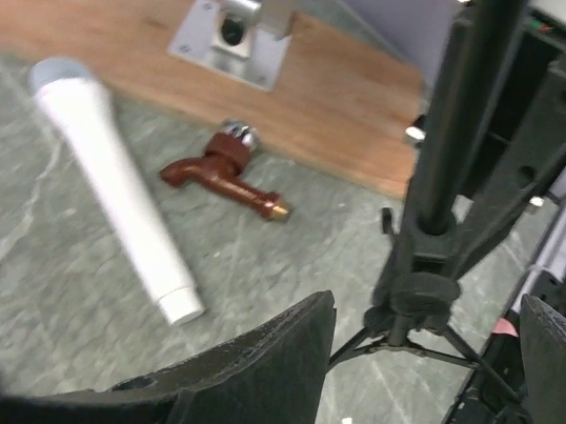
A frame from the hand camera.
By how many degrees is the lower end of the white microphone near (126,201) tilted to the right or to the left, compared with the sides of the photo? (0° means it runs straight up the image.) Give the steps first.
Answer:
Ends: lower (185,322); upper (54,57)
Result: 26° right
